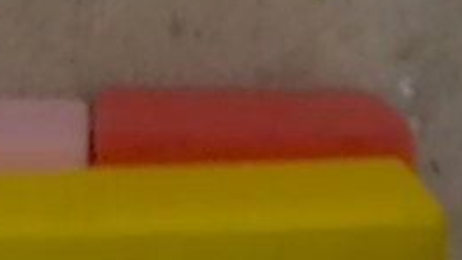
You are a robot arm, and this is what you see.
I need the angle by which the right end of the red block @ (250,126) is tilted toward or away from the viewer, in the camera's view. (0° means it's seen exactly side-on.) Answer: 8° away
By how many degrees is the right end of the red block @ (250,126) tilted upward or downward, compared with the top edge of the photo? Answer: 1° up
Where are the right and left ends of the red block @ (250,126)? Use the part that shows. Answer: (412,124) and (92,128)
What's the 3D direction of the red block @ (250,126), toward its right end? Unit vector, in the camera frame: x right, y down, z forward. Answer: [0.99, -0.03, 0.13]
